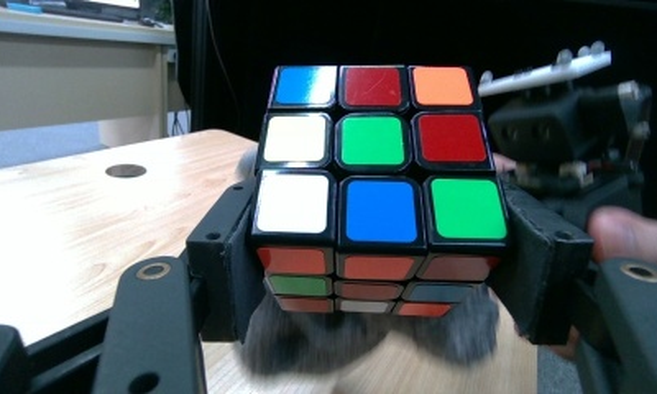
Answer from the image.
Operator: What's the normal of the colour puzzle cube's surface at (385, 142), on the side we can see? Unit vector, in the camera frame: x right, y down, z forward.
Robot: x=-0.05, y=-0.47, z=-0.88
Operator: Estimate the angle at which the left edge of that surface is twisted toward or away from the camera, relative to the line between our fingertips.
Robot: 2 degrees away from the camera
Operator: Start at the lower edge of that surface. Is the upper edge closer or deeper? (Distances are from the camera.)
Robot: deeper
